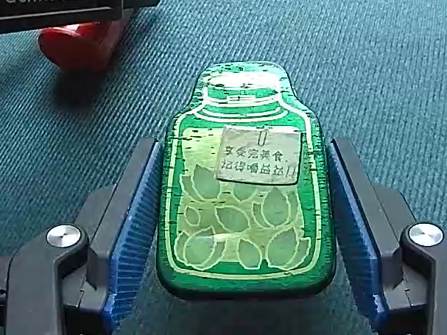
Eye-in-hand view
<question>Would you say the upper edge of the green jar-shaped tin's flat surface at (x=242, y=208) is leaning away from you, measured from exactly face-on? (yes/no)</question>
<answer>yes</answer>
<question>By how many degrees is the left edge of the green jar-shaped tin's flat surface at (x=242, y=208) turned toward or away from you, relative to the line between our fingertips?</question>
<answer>3° away</answer>
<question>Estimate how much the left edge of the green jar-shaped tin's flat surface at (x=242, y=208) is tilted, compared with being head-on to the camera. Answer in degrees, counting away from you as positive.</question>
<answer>4</answer>
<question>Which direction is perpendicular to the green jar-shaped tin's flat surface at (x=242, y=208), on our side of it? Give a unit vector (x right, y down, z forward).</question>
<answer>[-0.10, -0.38, -0.92]</answer>
